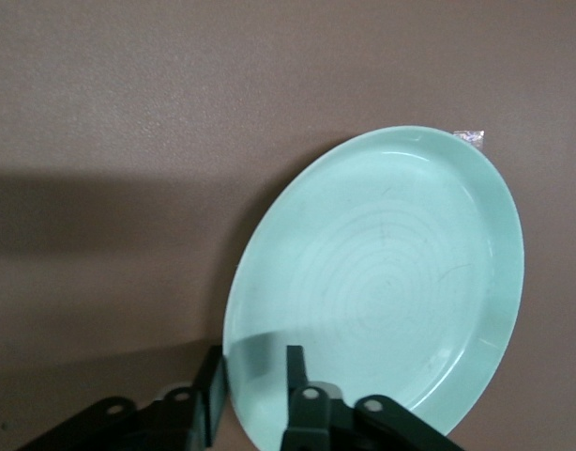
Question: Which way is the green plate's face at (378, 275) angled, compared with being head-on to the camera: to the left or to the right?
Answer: Right

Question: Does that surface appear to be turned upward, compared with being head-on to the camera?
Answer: No

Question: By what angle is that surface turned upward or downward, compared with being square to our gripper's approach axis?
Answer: 8 degrees down

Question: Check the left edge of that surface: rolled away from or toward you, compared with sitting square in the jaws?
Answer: Toward

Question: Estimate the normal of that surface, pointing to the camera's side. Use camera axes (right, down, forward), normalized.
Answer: x=0.40, y=0.20, z=-0.90

